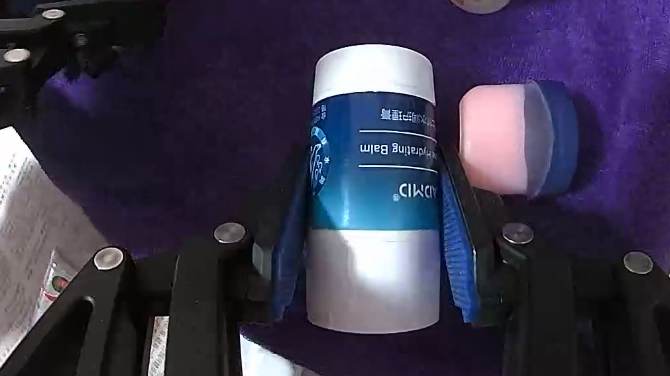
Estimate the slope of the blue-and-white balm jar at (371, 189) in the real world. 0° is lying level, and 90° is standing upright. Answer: 4°.
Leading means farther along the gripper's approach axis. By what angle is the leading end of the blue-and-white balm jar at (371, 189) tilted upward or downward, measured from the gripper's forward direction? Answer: Up by 54°.
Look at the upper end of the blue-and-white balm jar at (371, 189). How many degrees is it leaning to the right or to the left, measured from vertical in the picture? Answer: Right by 1°.
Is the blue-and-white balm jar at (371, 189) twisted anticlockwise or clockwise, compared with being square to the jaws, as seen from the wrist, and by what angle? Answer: 0°.
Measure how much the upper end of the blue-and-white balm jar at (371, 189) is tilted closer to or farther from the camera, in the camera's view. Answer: Farther by 2°.
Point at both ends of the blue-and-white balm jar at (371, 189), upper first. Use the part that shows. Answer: (372, 44) and (370, 333)
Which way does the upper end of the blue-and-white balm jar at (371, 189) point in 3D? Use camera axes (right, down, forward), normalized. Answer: [0.03, -1.00, 0.04]
